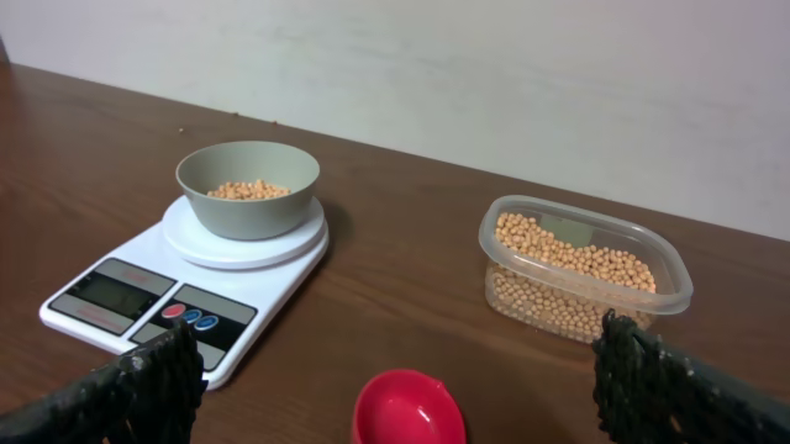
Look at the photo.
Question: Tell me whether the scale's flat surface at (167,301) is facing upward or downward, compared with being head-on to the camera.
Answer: Upward

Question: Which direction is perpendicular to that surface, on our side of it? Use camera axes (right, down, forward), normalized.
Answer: [0.07, -0.79, -0.61]

